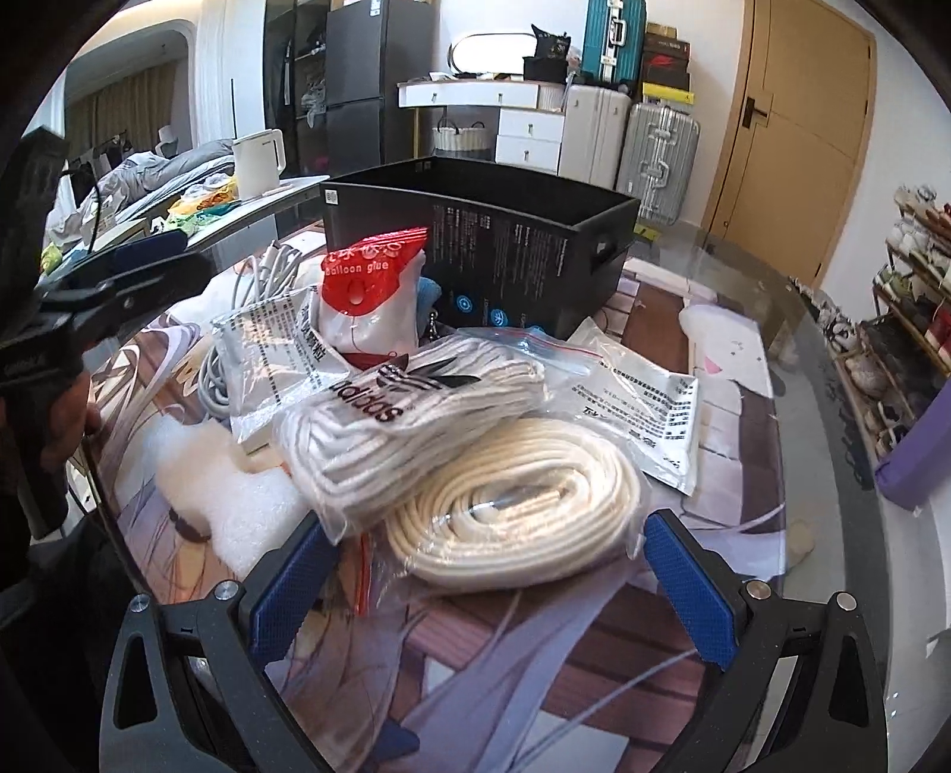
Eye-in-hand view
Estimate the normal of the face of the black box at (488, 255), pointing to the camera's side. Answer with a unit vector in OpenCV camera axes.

[-0.57, 0.54, -0.61]

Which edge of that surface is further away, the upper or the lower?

the lower edge

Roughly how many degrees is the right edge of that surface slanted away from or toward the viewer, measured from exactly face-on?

toward the viewer by 35 deg

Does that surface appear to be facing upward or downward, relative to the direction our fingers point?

downward

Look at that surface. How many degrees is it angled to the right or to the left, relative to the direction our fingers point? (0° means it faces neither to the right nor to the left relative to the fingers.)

to the left by 36 deg

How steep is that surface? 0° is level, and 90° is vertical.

90 deg

